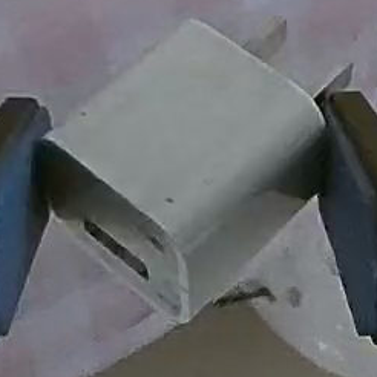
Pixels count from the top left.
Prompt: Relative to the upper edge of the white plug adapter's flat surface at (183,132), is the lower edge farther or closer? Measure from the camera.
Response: closer

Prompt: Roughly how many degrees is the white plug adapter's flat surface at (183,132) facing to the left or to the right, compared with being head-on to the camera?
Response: 2 deg to the left

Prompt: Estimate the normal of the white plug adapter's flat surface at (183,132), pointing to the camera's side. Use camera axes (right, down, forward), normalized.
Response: x=-0.03, y=-0.54, z=-0.84

